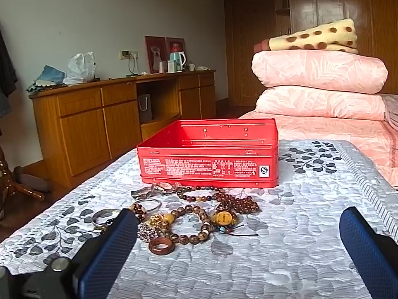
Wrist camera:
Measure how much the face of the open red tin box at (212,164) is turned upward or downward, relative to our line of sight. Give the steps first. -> Normal (right, down, forward): (-0.27, 0.30, -0.91)
Result: 21° downward
